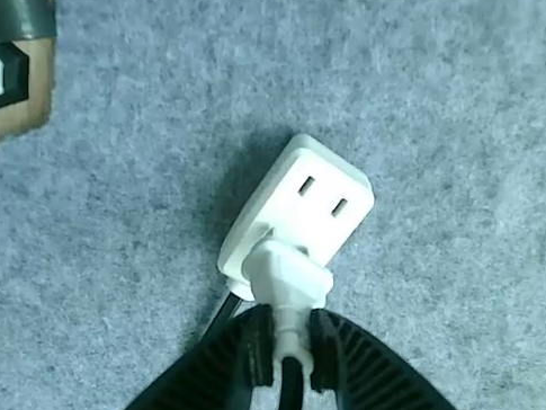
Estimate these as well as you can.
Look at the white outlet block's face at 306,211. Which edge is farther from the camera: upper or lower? the lower edge
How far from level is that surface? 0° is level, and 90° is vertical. 1 degree
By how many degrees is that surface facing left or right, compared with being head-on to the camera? 0 degrees
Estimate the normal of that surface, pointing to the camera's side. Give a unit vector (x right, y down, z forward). [-0.06, 0.37, -0.93]
